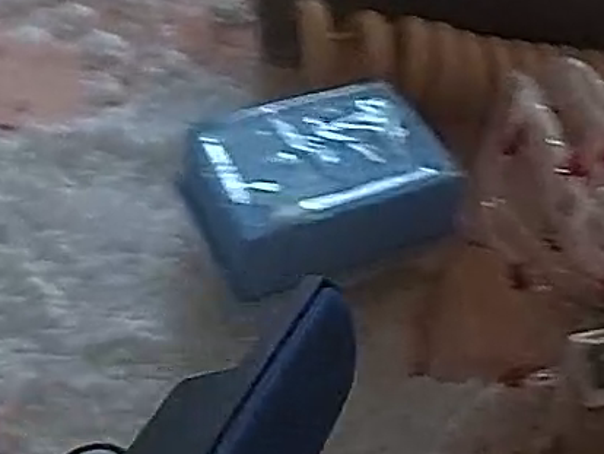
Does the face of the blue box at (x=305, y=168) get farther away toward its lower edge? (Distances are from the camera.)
No.

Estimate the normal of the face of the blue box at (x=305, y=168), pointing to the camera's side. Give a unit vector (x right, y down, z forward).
(0.03, -0.64, -0.77)

